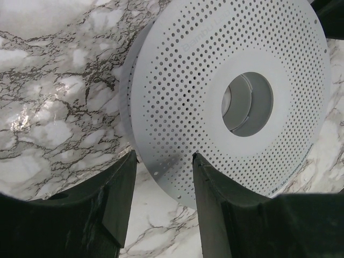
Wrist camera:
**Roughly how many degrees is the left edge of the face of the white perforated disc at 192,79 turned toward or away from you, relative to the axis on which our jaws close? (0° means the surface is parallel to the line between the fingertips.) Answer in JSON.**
{"direction": "toward", "degrees": 21}

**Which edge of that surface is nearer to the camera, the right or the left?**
left

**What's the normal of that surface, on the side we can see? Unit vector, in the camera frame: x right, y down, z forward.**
[0.35, 0.21, -0.91]

